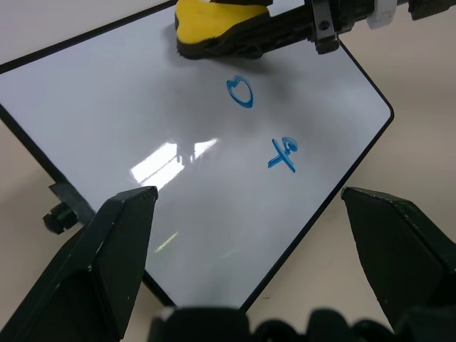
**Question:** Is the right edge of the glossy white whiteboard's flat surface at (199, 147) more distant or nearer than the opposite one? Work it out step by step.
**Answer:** Normal (right, down, forward): (0.45, -0.26, -0.85)
Result: More distant.

